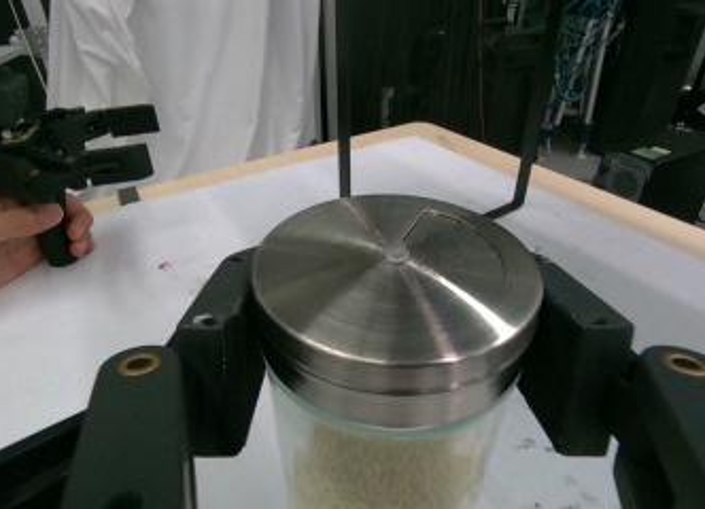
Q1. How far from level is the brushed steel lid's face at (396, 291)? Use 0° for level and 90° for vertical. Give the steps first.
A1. Normal (right, down, forward): x=0.02, y=-0.80, z=-0.60
Up: x=-0.01, y=-0.83, z=-0.56
Result: 3 deg

